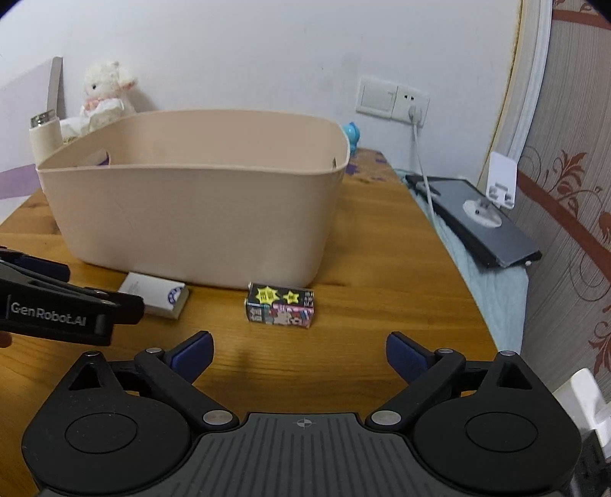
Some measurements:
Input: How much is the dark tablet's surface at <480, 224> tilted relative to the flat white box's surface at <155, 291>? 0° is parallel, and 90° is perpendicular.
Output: 3 degrees
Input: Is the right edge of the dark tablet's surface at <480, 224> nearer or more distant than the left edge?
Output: more distant
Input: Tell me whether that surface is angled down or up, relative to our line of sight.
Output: up
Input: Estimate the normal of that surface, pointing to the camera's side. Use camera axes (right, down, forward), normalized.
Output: (0.08, -0.75, -0.66)
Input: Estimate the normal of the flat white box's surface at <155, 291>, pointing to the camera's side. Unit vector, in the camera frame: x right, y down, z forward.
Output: (0.12, -0.75, -0.65)
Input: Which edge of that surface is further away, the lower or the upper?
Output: upper
